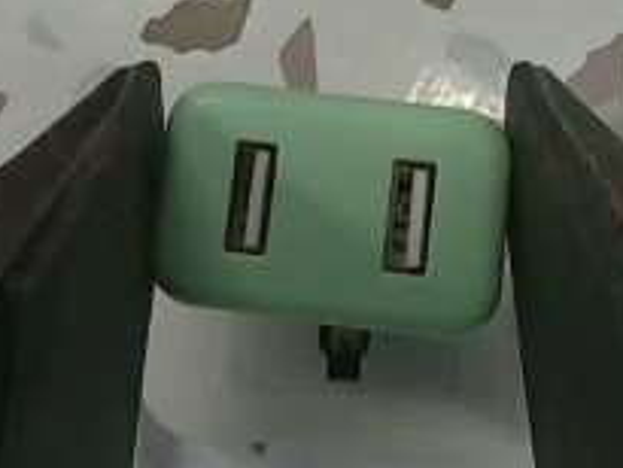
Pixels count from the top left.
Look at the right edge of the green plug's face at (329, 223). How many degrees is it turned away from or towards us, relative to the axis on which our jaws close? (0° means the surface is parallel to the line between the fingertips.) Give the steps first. Normal (right, down, forward): x=-0.08, y=0.10, z=-0.99
Line between the fingertips: x=1.00, y=0.00, z=-0.03
Result: 3° towards
